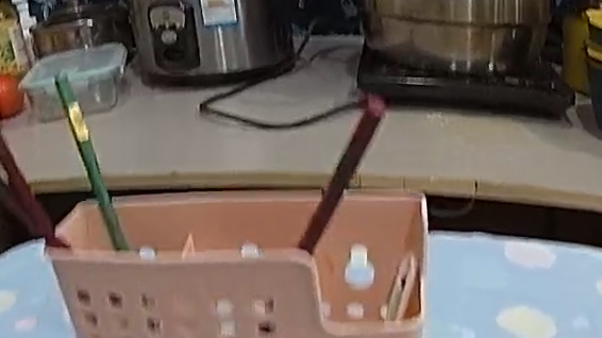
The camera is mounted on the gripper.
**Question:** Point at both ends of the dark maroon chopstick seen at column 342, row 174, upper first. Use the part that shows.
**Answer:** column 380, row 97 and column 304, row 251

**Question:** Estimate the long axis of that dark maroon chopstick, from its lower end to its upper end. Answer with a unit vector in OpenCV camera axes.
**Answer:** (0.38, -0.83, -0.40)

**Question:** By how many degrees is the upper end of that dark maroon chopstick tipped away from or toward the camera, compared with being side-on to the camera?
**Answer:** Toward by 23°

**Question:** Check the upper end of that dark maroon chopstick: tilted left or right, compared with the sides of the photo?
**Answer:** Right

